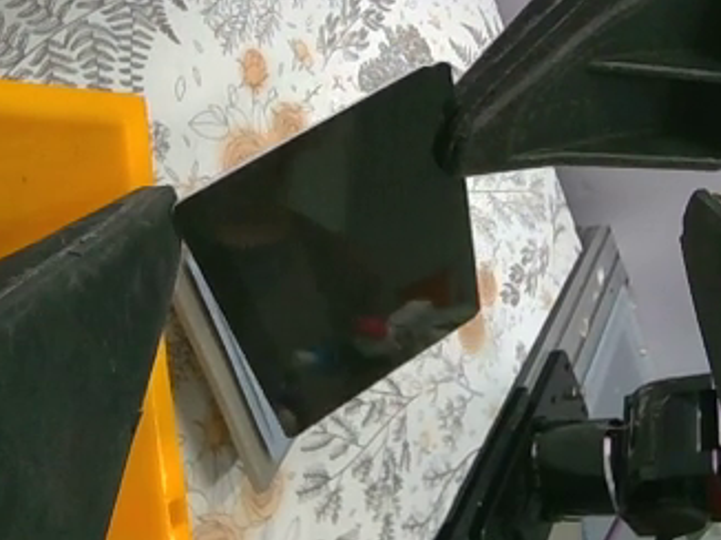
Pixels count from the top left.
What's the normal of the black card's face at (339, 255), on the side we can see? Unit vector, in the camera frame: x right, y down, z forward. [0.51, 0.55, -0.66]
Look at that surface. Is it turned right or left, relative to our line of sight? Right.
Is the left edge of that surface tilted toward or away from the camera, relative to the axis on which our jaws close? Toward the camera.
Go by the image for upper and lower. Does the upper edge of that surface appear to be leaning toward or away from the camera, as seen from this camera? Toward the camera.
